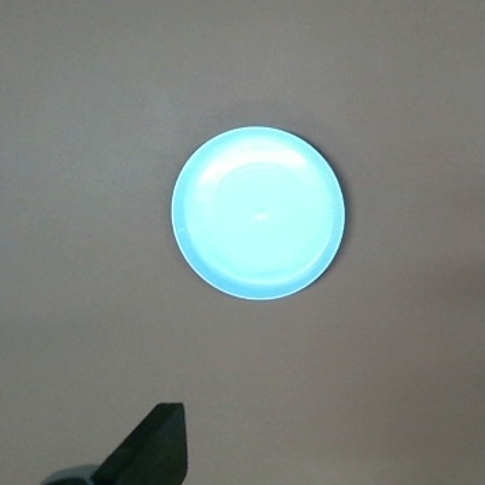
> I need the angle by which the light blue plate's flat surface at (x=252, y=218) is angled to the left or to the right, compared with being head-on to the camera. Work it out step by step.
Normal (right, down, forward): (-0.25, 0.16, -0.96)
Result: 14 degrees left
